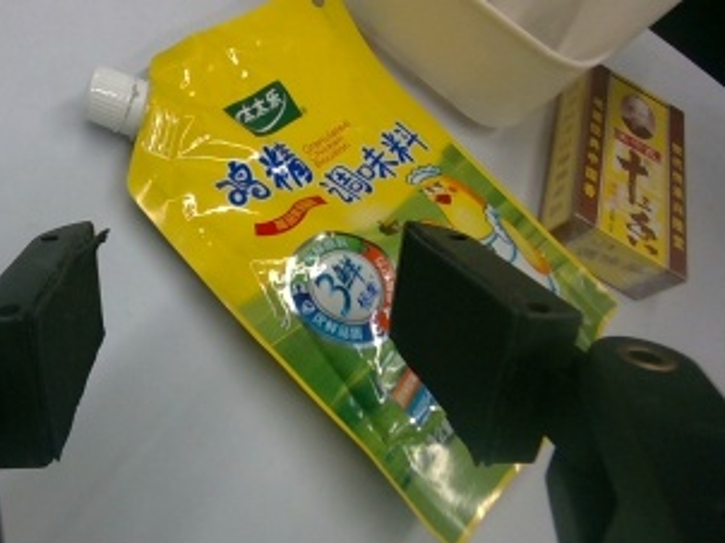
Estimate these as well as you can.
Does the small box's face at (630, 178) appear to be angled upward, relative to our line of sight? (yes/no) Yes.
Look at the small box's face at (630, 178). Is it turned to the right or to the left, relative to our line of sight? To the right.
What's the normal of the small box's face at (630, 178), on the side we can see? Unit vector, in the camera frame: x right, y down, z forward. (0.49, -0.43, -0.76)
